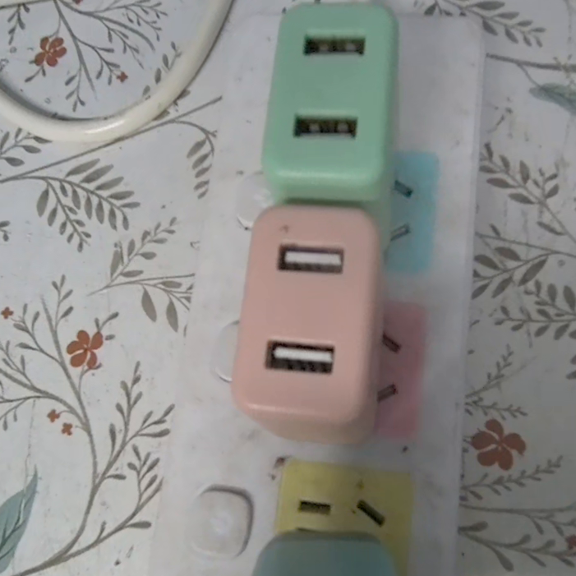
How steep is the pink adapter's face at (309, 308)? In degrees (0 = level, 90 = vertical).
1 degree
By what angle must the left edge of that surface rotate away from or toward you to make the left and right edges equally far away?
turn it toward me by 7 degrees
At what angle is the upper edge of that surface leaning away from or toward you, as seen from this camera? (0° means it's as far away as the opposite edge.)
away from me by 16 degrees
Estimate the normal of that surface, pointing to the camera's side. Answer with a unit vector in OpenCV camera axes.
(-0.16, -0.31, -0.94)
